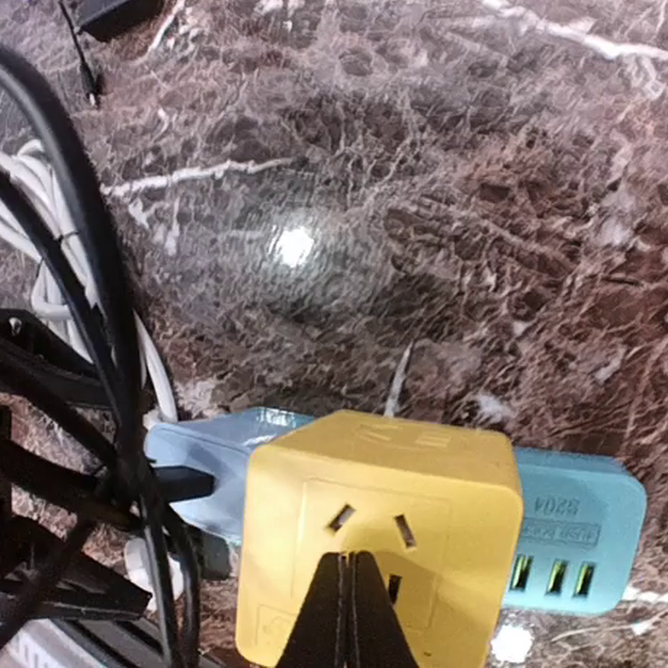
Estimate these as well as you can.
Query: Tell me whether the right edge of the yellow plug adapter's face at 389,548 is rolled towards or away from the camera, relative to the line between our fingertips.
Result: Towards
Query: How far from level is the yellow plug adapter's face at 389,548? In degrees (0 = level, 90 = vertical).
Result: 4°
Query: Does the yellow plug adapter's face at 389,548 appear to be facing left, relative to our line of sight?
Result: Yes
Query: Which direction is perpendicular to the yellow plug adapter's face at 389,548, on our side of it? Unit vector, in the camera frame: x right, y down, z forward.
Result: x=-0.26, y=-0.07, z=-0.96
